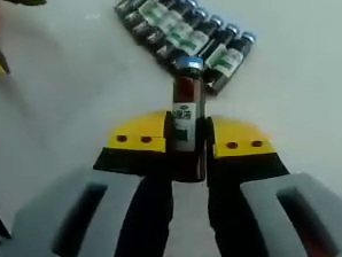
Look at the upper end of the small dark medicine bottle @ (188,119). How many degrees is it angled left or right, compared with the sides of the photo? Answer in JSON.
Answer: {"direction": "none", "degrees": 0}
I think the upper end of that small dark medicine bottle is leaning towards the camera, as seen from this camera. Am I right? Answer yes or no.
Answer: No.
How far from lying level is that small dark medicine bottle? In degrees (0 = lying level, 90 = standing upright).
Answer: 1 degree.
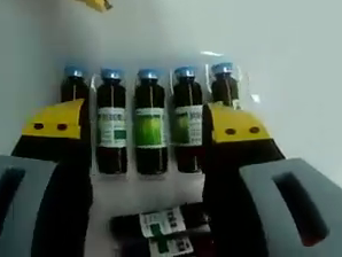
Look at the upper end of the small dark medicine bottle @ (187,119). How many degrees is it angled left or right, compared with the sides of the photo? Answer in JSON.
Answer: {"direction": "left", "degrees": 2}
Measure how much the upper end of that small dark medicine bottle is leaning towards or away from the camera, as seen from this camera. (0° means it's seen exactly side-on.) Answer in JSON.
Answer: {"direction": "away", "degrees": 3}
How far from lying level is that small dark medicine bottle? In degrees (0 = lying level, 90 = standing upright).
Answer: 2 degrees.
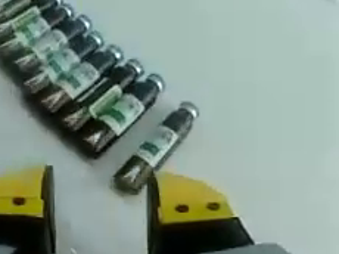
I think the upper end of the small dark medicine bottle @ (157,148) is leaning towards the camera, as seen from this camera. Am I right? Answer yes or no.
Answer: No.
